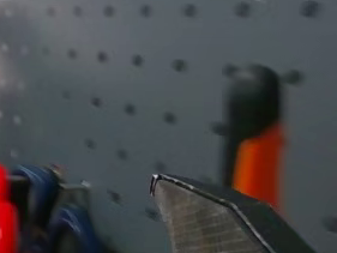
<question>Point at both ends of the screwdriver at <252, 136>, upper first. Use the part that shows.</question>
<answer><253, 65> and <251, 206></answer>
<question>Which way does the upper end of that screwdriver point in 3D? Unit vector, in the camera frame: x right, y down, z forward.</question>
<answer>(-0.05, -0.93, -0.35)</answer>
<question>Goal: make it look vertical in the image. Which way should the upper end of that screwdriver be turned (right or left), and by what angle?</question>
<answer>Turn it left by 1 degree.</answer>
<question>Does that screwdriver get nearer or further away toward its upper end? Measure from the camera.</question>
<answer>Nearer.</answer>
